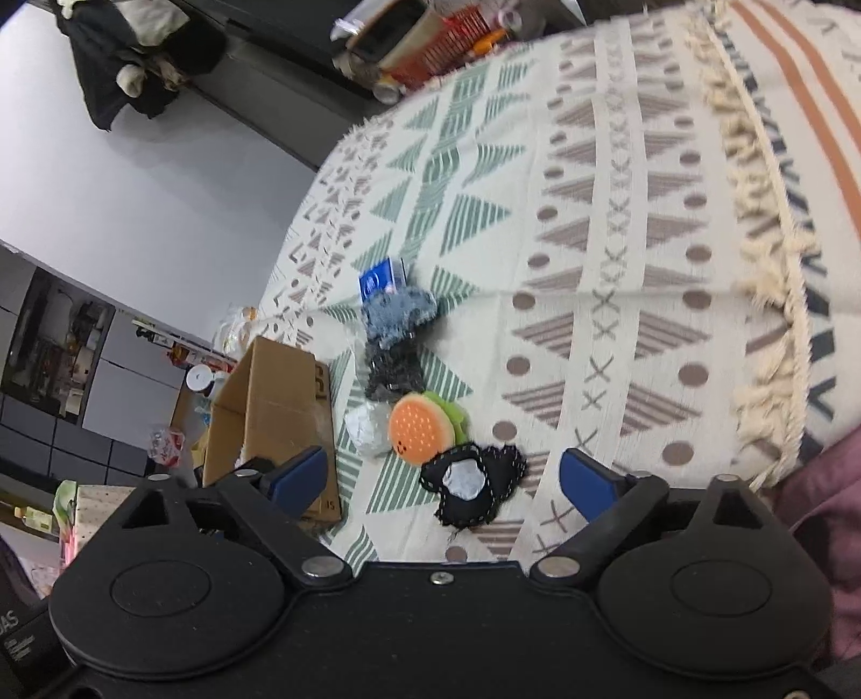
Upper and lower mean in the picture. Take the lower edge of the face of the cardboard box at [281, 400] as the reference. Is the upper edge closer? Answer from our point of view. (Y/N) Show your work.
Normal (right, down, forward): (0.62, -0.62, -0.49)
Result: N
